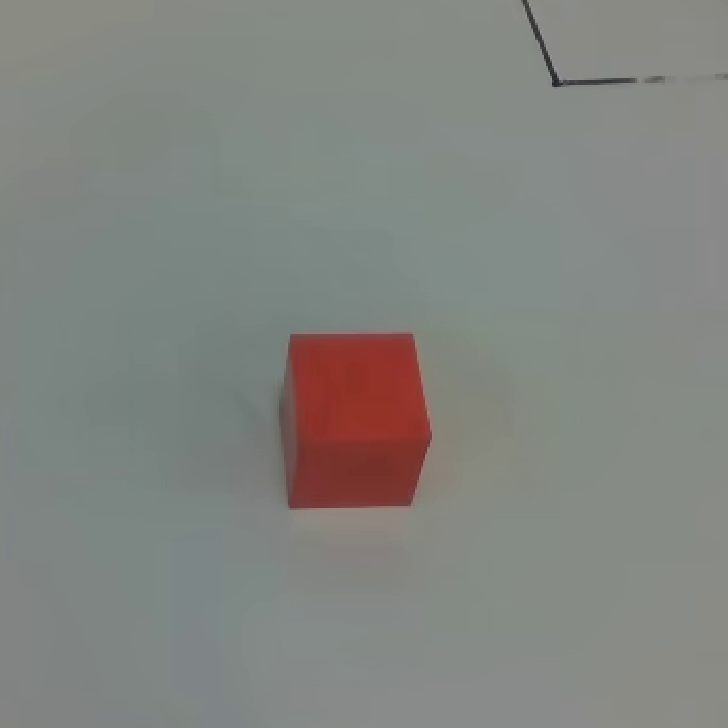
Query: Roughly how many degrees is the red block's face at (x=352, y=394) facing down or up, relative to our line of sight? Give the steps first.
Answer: Normal (right, down, forward): [0.09, -0.59, -0.80]
Result: 35 deg up
